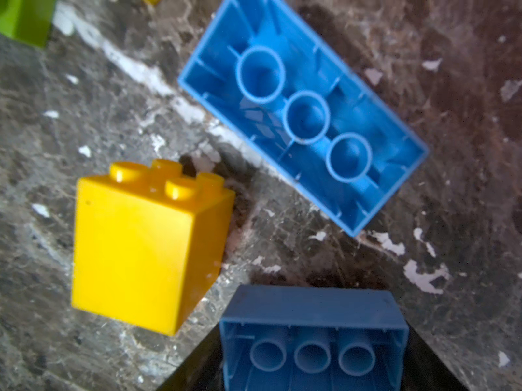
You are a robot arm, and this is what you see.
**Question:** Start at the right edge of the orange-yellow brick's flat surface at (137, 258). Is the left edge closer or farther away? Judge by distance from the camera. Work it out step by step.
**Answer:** Normal (right, down, forward): (-0.24, 0.19, -0.95)
Result: farther away

